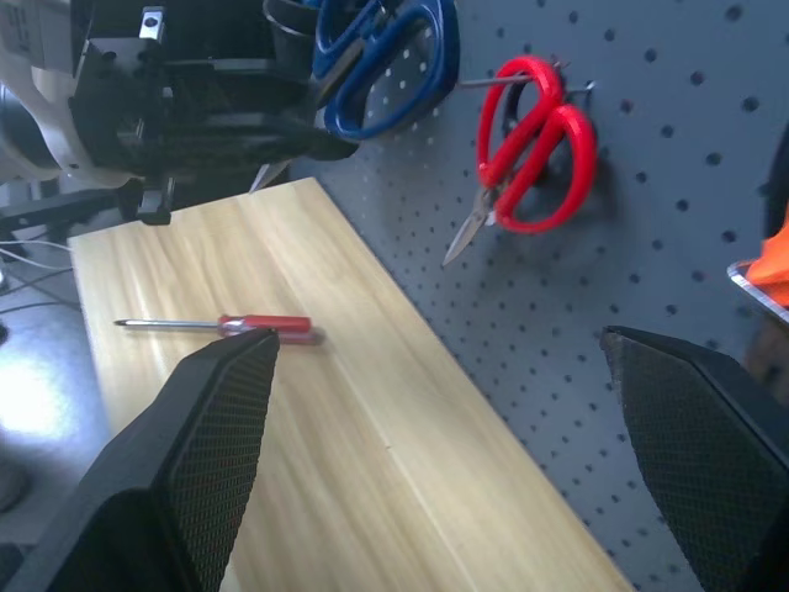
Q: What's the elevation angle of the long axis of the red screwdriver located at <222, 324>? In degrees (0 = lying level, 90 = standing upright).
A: 6 degrees.
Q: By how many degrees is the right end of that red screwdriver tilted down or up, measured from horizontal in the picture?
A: 0 degrees.
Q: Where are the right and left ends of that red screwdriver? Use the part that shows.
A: <318, 325> and <115, 324>
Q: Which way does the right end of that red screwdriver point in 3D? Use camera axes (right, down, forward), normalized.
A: [1.00, 0.00, 0.00]
